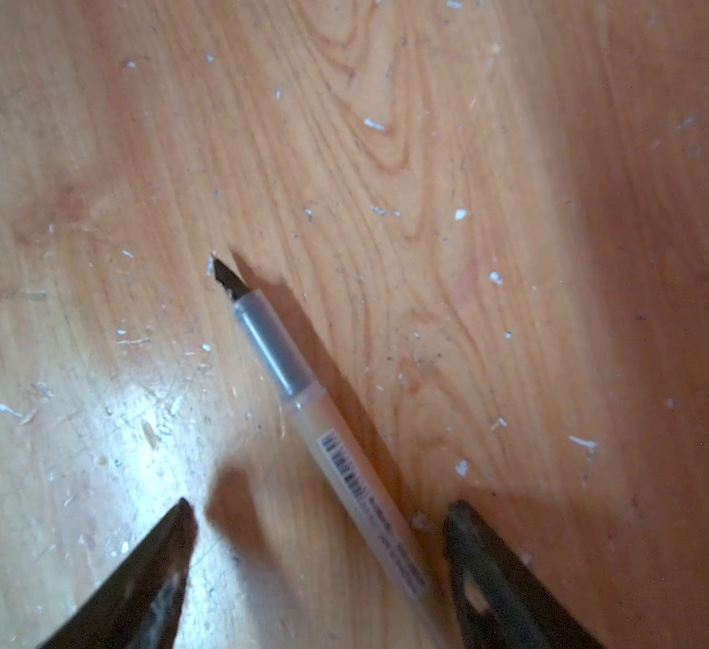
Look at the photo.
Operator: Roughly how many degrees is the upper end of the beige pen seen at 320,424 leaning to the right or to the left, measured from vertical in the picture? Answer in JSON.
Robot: {"direction": "left", "degrees": 31}
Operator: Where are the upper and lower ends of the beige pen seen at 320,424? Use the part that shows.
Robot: 219,255 and 452,643
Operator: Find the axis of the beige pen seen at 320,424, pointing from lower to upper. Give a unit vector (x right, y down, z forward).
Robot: [-0.55, -0.83, 0.00]
